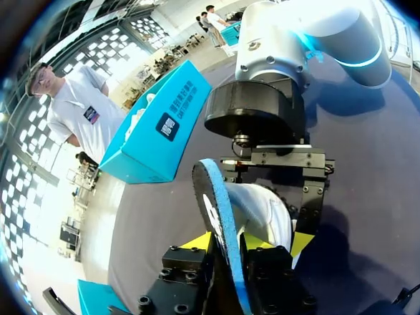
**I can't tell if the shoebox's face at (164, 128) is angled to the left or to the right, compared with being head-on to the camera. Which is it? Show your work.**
Normal (right, down, forward): [0.77, -0.12, -0.62]
Result: to the right

